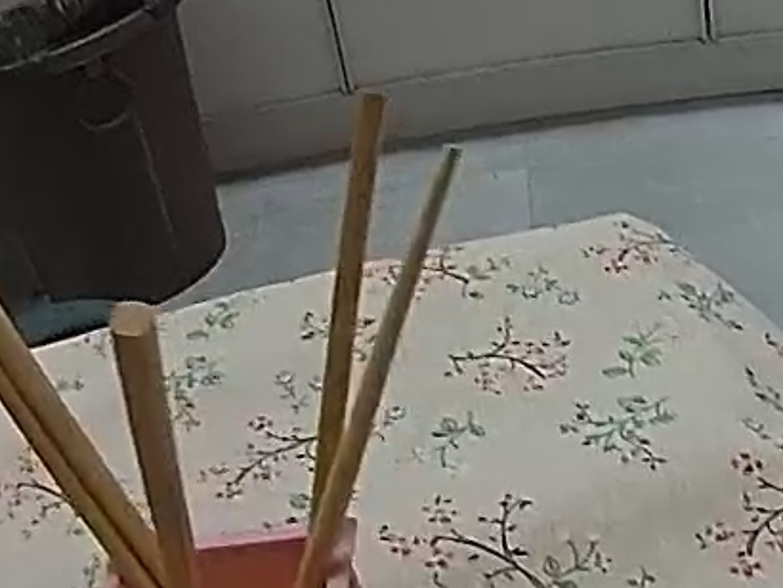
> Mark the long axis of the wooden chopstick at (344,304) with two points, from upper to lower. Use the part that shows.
(375,92) and (320,518)
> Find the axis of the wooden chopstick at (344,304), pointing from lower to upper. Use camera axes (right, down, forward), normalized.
(0.13, -0.99, -0.04)
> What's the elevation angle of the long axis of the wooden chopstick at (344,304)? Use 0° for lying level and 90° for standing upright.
54°.
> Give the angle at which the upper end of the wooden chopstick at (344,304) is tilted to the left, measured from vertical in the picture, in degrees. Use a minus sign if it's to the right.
-7
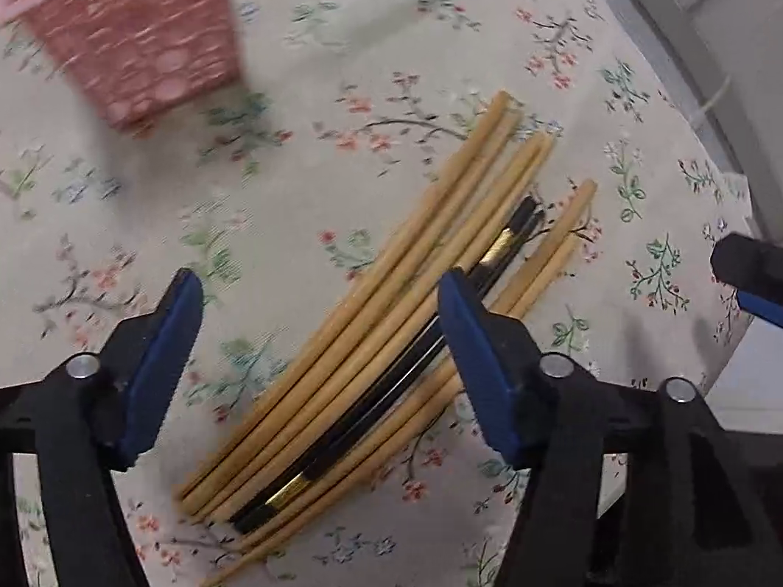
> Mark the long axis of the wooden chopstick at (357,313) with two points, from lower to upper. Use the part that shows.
(181,508) and (513,97)
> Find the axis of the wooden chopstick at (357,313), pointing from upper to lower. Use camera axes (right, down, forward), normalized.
(-0.60, 0.79, -0.17)
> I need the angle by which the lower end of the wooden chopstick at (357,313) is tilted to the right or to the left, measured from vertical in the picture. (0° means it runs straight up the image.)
To the left by 39°.
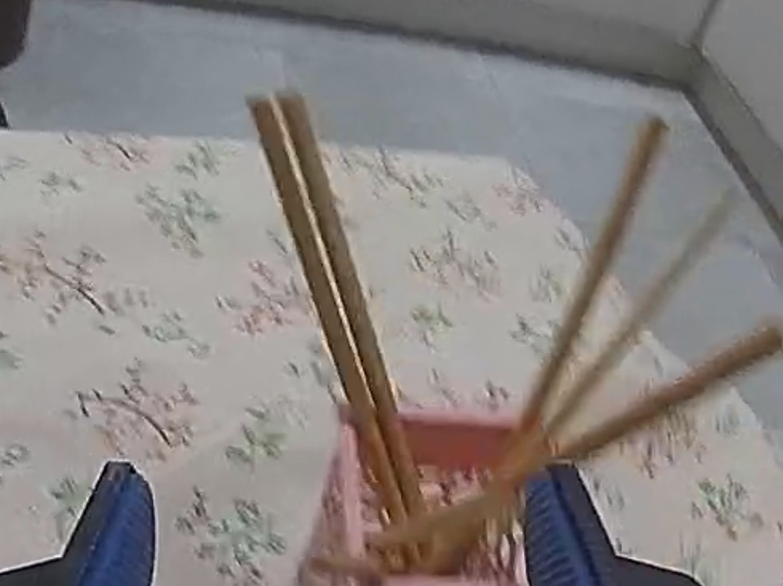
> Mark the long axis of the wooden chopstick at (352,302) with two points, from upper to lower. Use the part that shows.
(289,91) and (416,512)
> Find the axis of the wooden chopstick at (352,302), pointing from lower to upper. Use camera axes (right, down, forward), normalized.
(-0.26, -0.91, -0.33)
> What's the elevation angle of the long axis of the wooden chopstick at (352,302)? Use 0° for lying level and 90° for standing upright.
52°.
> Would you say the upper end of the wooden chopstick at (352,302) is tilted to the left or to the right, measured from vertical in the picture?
To the left.
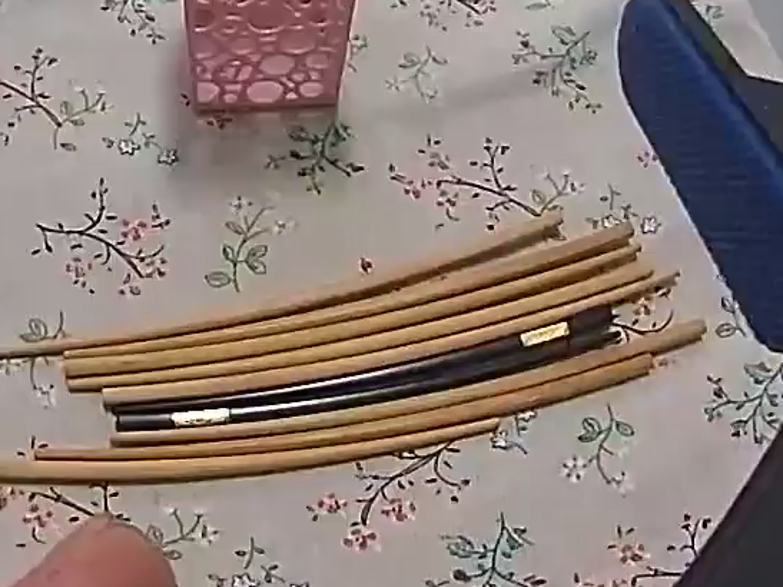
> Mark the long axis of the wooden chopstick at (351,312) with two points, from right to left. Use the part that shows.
(629,225) and (63,359)
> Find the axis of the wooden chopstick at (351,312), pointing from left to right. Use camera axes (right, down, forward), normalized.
(0.95, -0.25, 0.21)
